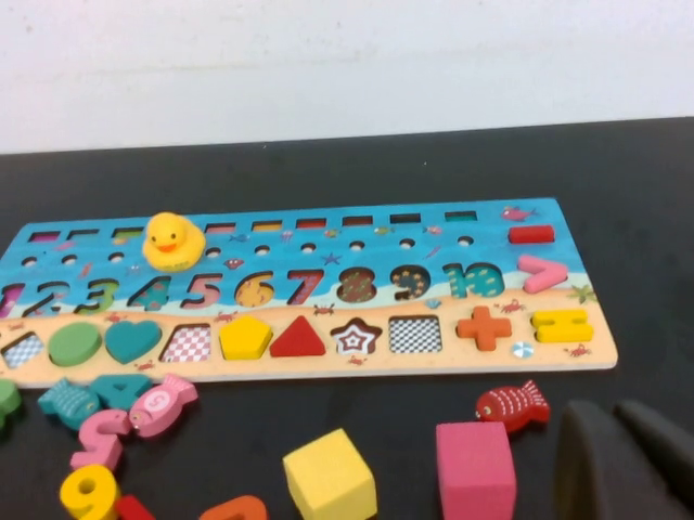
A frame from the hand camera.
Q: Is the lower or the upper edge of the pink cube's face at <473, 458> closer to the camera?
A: lower
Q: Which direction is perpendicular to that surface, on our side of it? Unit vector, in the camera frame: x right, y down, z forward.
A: x=-0.08, y=-0.75, z=-0.65
